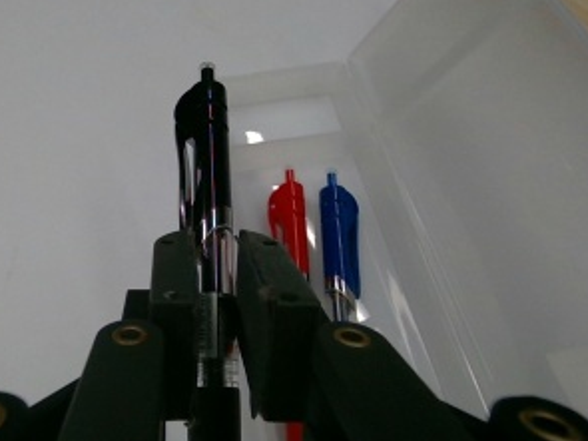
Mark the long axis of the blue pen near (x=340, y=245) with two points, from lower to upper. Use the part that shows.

(x=345, y=320) and (x=334, y=172)

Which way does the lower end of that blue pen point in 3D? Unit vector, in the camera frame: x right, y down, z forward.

x=0.03, y=0.88, z=-0.47

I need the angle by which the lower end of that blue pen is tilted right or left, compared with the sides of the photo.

4 degrees right

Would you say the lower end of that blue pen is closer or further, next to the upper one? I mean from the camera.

closer

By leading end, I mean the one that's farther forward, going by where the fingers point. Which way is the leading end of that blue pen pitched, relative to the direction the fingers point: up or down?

up

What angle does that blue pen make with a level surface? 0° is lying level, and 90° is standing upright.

0 degrees

